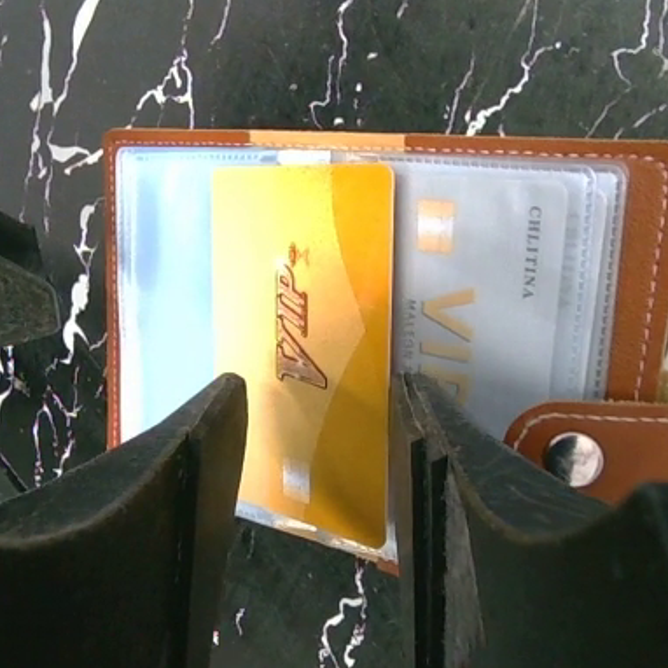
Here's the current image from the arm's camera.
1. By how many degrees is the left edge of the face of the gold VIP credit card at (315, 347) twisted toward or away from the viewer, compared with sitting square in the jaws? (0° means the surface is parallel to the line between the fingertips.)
Away by 36°
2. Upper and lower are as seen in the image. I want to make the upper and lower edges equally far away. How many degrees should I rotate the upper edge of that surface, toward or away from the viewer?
Turn it away from the viewer by 13°
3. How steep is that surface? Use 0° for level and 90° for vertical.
0°
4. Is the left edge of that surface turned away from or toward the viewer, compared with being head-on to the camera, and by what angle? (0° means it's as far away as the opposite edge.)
Away by 38°
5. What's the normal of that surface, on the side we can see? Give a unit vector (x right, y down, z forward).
(-0.58, 0.16, -0.80)
